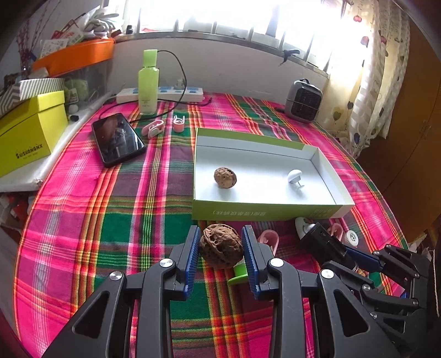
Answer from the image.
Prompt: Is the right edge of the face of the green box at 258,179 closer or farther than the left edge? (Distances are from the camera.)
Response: farther

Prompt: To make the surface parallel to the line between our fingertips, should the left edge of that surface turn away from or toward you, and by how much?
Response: turn it away from me by 9°

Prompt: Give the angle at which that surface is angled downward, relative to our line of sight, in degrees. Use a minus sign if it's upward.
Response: -47

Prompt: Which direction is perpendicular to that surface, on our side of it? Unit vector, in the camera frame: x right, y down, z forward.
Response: (0.17, -0.69, -0.70)

